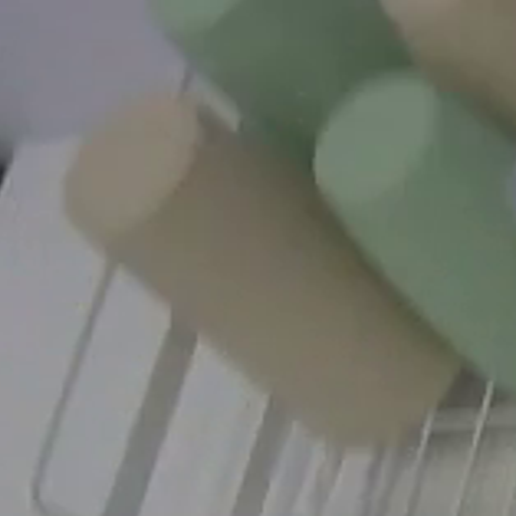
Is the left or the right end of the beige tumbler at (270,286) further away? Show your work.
Ends: left (103,122); right (415,428)
Axis, right to left (right, down, forward): (-0.61, -0.65, -0.46)
Result: right
